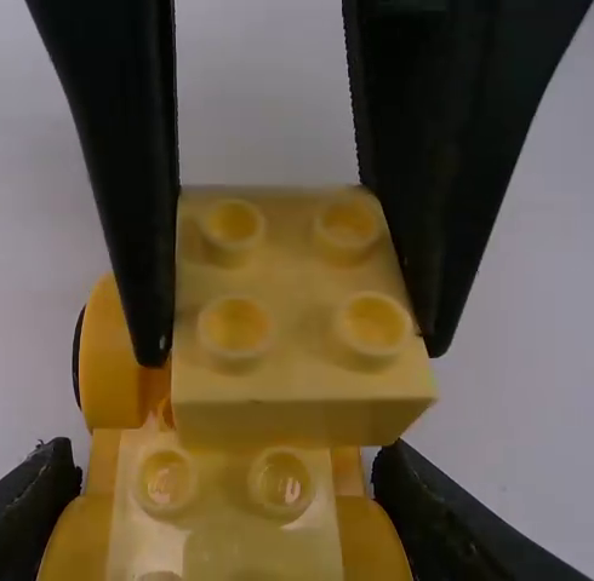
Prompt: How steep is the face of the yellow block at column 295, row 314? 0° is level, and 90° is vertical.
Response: 7°

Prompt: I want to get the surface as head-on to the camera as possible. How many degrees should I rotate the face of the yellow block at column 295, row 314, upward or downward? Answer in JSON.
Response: {"turn": "down", "degrees": 24}

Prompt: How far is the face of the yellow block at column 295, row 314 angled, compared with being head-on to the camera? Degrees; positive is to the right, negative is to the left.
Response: 7

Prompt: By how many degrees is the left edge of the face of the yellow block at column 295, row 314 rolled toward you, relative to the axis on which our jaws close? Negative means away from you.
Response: -2

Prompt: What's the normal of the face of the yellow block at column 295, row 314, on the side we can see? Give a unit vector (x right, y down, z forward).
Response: [0.12, -0.45, -0.89]

